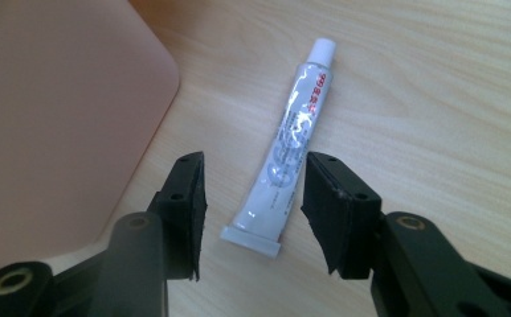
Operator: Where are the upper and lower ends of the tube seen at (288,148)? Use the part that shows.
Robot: (326,38) and (252,251)
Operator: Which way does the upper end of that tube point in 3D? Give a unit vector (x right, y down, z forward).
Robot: (0.32, -0.95, -0.04)
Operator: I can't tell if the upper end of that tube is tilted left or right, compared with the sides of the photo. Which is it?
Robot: right
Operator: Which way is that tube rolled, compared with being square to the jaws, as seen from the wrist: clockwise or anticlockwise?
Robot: clockwise
